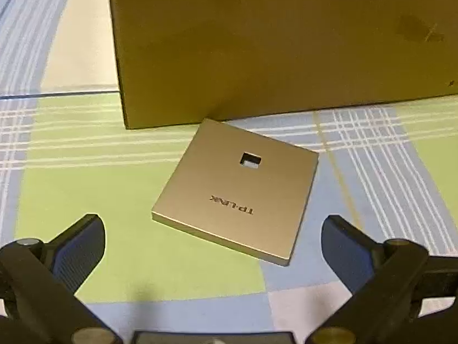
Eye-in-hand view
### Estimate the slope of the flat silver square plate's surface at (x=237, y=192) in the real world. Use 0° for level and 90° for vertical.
2 degrees

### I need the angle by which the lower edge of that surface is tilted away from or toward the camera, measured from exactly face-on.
toward by 35 degrees

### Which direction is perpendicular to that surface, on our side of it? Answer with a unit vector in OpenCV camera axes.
[0.10, -0.60, -0.79]

